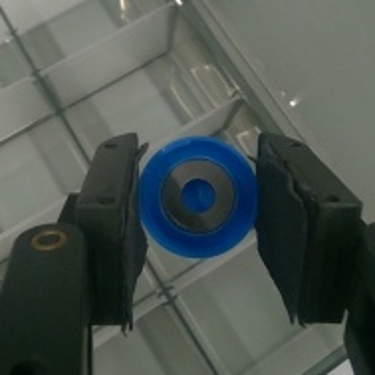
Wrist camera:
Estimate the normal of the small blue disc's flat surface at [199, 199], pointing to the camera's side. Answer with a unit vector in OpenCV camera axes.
(0.09, 0.08, -0.99)
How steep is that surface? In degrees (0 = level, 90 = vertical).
13°.
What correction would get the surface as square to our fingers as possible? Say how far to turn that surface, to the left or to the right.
Turn it left by 1°.
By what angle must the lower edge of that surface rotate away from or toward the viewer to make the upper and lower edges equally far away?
Turn it toward the viewer by 6°.
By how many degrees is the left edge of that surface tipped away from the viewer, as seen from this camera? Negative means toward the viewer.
-7
